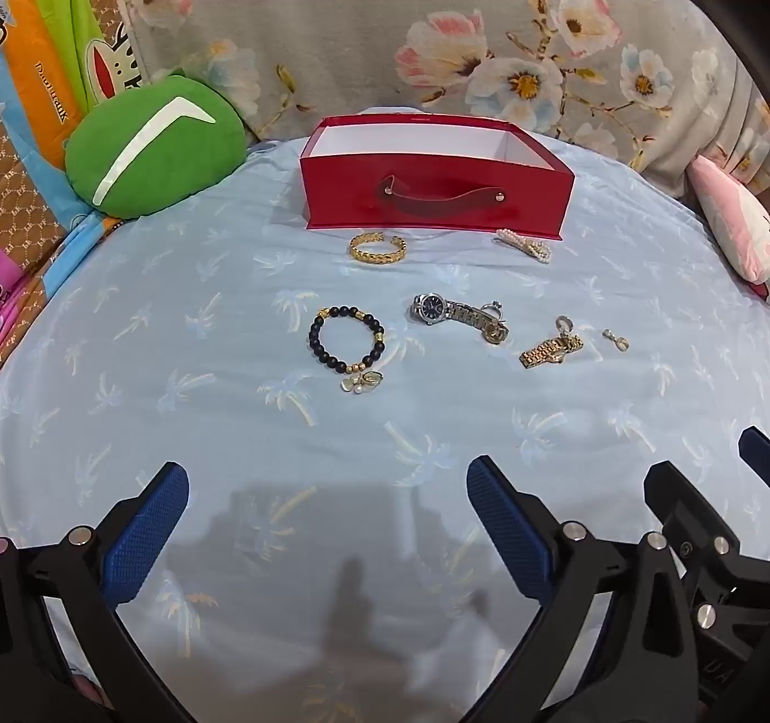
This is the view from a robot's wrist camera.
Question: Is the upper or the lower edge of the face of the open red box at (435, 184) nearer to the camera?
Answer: The upper edge

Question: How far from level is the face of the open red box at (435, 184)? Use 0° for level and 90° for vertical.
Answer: 89 degrees

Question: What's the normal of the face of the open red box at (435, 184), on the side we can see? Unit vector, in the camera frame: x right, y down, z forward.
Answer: x=-0.02, y=0.79, z=-0.61

